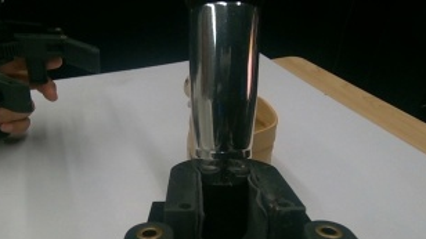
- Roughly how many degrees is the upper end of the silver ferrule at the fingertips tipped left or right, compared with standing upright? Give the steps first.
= Ends: upper <223, 1>; lower <224, 159>
Axis, lower to upper (right, down, forward): (-0.01, -0.99, 0.10)
Up: (0.04, -0.86, -0.52)
Result: 5° left
